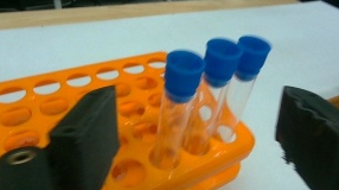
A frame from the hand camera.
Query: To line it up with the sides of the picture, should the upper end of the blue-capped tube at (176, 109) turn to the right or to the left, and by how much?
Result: turn it 15° to the left
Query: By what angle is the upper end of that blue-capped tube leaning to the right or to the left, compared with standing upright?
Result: 2° to the right
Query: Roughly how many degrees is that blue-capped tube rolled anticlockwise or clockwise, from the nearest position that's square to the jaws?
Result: 11° clockwise
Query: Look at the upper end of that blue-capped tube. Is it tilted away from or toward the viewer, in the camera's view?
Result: toward the viewer
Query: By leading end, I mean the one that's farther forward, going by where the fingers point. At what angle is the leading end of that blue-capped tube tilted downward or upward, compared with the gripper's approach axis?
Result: 65° downward
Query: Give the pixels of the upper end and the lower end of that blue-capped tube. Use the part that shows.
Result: (190, 51) and (160, 168)
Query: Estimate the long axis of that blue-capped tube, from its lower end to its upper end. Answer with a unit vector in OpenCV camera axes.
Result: x=0.16, y=-0.73, z=-0.67
